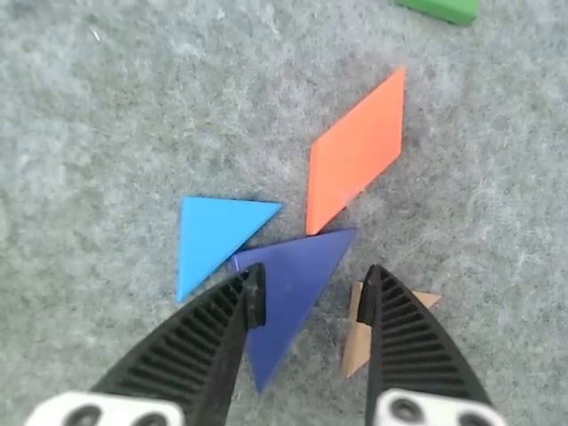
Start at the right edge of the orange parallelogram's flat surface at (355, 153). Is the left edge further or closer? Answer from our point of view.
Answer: closer
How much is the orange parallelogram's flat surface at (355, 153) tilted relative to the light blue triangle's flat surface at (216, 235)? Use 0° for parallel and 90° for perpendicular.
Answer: 2 deg
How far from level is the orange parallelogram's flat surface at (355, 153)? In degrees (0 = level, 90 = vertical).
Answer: 1 deg
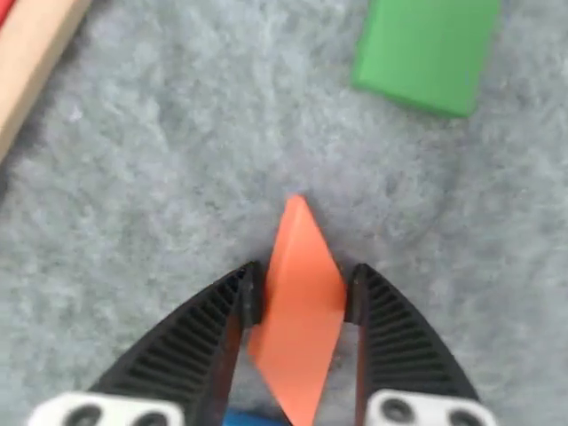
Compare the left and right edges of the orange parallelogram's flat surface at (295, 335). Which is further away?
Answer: right
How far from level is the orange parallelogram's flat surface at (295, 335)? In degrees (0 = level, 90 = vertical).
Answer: 4 deg
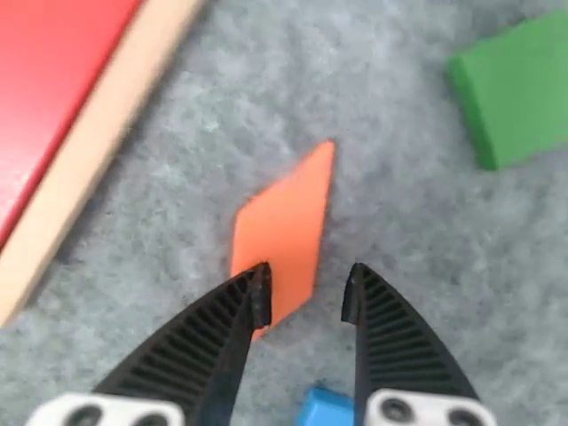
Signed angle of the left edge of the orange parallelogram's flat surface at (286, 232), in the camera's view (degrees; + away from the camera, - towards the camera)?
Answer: -6
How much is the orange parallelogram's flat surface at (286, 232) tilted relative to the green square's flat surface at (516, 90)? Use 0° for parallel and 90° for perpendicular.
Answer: 2 deg
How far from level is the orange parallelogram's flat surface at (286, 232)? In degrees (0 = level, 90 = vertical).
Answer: 1 deg
